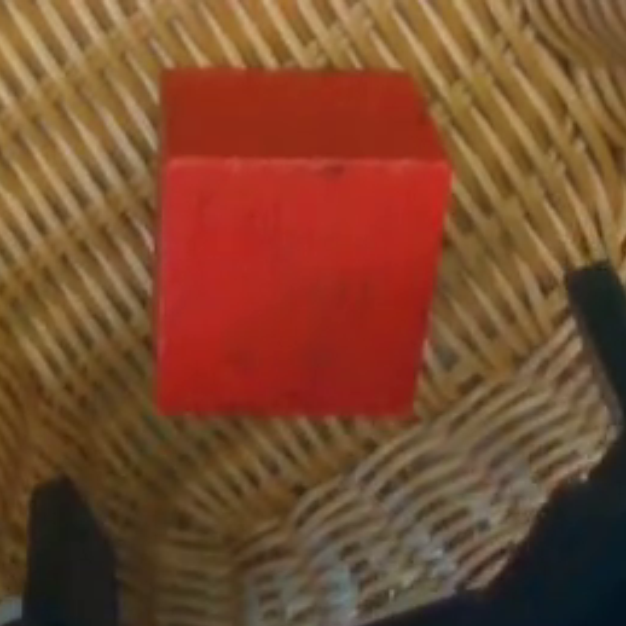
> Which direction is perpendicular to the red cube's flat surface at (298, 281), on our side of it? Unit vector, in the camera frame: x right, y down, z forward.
x=0.11, y=0.46, z=-0.88
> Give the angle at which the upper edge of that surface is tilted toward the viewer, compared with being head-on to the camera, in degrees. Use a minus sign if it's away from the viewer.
26
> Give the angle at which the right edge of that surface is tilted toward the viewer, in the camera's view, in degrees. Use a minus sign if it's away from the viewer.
-6
